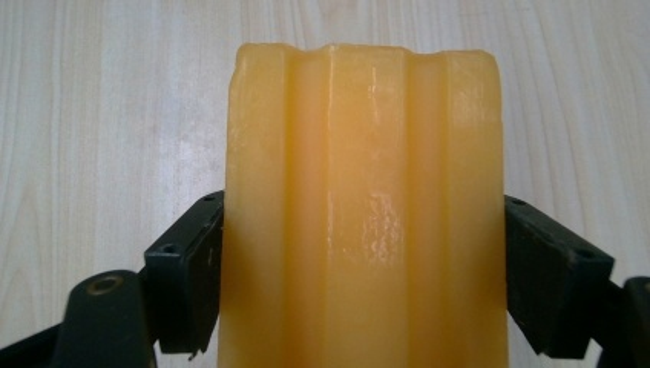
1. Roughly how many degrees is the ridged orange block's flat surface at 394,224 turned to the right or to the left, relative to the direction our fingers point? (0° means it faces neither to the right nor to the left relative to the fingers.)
3° right
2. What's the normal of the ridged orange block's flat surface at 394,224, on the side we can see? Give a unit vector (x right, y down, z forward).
(0.06, -0.11, -0.99)
